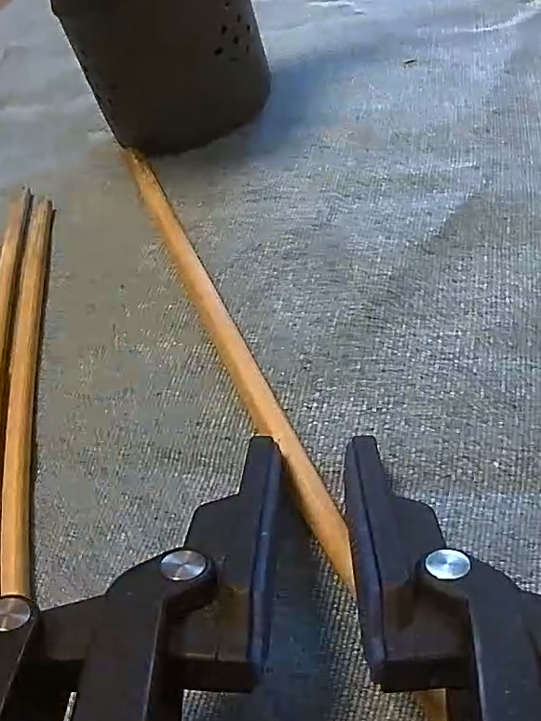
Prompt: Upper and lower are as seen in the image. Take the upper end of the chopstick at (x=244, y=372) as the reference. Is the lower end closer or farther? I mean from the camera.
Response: closer

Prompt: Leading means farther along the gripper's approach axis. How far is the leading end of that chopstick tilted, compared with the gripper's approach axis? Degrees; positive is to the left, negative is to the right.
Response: 30

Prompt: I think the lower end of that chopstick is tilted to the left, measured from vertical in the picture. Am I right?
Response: no

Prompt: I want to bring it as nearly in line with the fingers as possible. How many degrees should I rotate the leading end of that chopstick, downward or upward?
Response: turn it 31° downward

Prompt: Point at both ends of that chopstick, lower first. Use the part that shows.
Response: (x=367, y=588) and (x=131, y=149)

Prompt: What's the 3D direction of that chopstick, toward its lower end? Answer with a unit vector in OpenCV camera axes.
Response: x=0.41, y=0.70, z=-0.59

